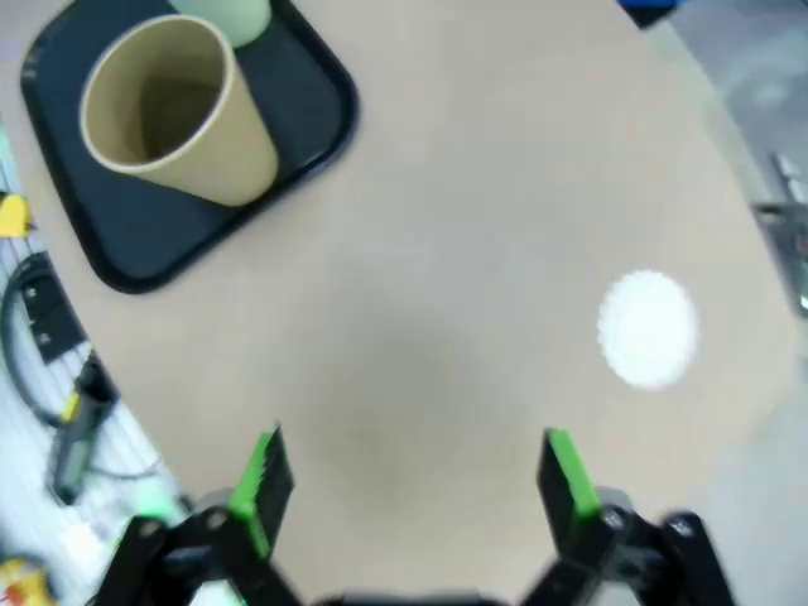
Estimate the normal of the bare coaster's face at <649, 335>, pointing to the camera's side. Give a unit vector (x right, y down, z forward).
(0.06, 0.01, -1.00)

